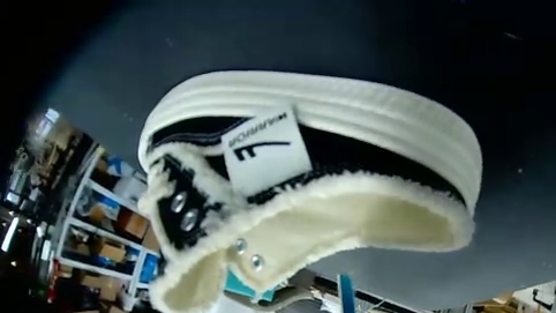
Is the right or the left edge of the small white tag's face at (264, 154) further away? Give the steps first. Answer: Normal (right, down, forward): (-0.35, -0.33, -0.88)
Result: left
